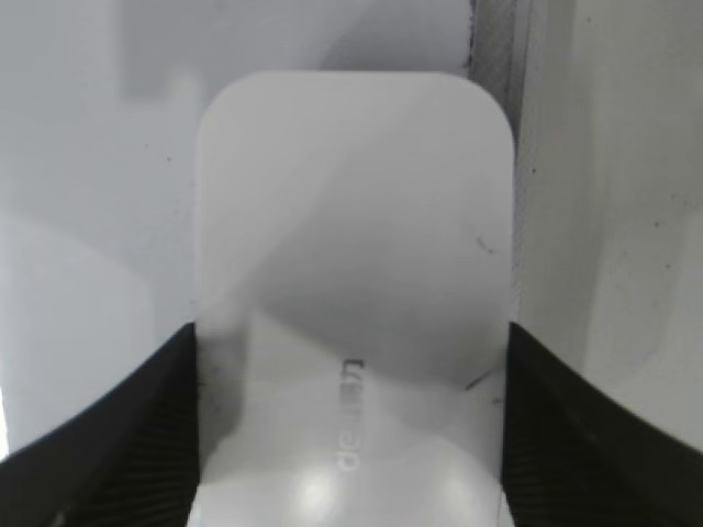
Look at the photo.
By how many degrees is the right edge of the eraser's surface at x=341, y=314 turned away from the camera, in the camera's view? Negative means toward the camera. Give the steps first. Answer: Normal (right, down, forward): (-0.01, 0.10, -0.99)
Result: -2
